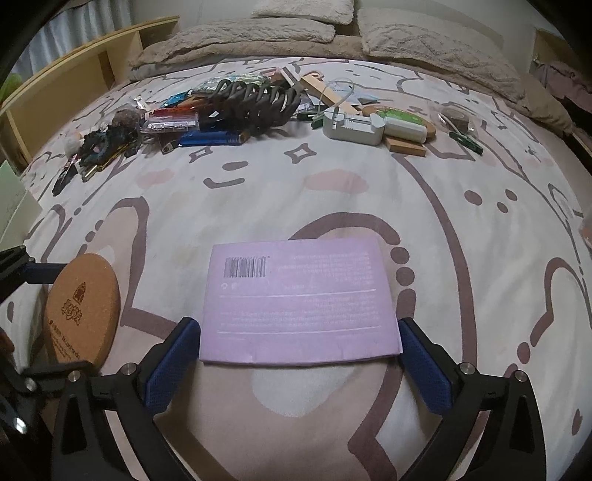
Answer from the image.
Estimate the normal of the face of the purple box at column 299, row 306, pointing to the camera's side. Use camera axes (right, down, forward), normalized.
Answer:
x=-0.05, y=-0.59, z=-0.81
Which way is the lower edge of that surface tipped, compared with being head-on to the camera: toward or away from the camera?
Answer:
toward the camera
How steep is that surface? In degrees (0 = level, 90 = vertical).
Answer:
2°
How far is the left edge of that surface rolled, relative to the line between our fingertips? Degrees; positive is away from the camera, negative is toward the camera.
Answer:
3
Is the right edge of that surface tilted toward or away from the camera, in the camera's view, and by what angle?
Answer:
2° toward the camera
